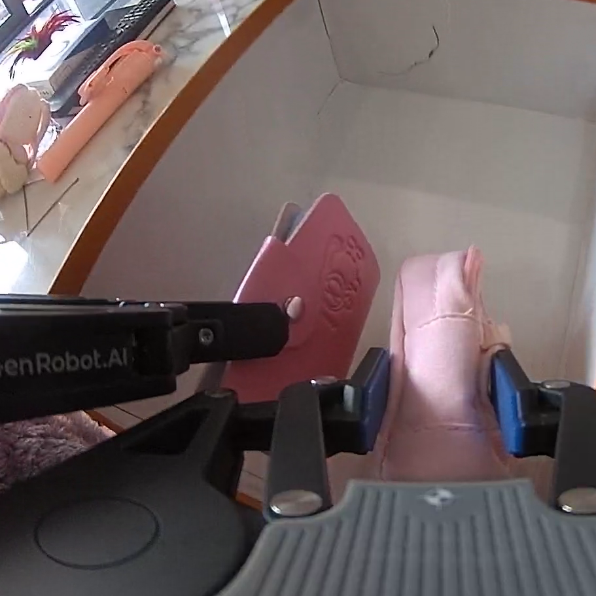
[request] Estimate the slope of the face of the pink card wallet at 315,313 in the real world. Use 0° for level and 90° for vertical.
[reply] 72 degrees
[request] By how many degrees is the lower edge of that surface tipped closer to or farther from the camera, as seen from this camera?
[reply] 5 degrees farther
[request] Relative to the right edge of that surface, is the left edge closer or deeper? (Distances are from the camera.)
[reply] closer
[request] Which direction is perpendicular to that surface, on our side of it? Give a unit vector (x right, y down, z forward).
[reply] (0.75, 0.04, -0.66)
